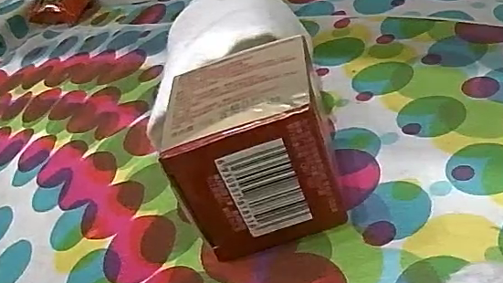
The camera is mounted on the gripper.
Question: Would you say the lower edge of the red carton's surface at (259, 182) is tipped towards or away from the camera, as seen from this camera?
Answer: Away from the camera.

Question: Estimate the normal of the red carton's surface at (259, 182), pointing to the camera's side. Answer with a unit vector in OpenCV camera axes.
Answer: (0.01, 0.56, -0.83)

